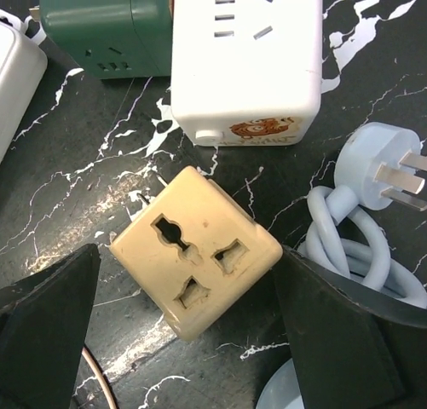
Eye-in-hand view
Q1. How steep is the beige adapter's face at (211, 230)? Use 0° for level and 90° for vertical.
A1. 3°

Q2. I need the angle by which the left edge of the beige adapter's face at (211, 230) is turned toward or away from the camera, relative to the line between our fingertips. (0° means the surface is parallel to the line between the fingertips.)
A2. 11° away

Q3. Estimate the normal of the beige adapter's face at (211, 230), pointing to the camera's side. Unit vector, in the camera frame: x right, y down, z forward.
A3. [-0.12, 0.01, -0.99]

